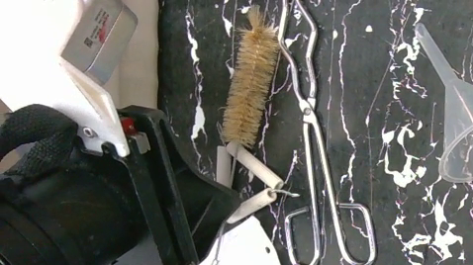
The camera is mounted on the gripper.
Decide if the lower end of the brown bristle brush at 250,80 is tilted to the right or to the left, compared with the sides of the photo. to the left
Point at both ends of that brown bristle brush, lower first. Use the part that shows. 234,145 and 268,11
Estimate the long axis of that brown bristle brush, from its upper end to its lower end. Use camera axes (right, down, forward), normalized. x=-0.26, y=0.95, z=0.16
